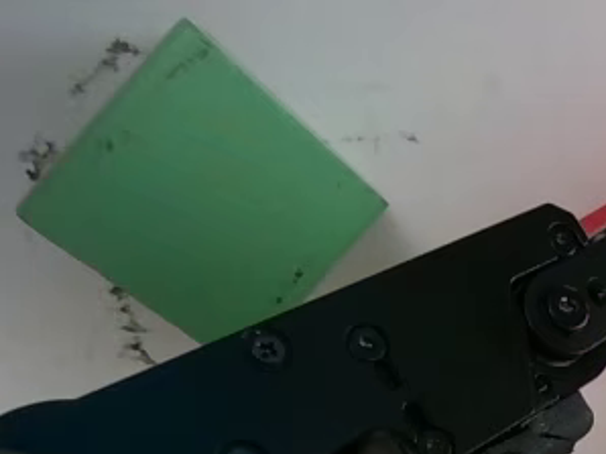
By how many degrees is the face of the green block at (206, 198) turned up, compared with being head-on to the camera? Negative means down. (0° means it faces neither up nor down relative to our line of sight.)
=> -6
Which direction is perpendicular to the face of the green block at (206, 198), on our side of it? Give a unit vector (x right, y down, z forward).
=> (0.03, 0.12, -0.99)
